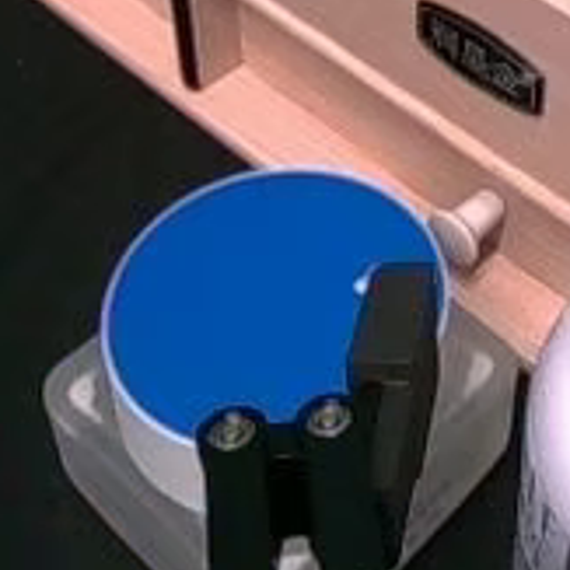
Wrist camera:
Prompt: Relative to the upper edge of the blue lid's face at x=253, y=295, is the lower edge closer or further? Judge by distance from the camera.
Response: closer

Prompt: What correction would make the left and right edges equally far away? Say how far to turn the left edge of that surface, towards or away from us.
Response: turn it 7 degrees towards us

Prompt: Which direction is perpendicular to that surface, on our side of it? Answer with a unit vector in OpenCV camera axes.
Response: [-0.09, -0.58, -0.81]

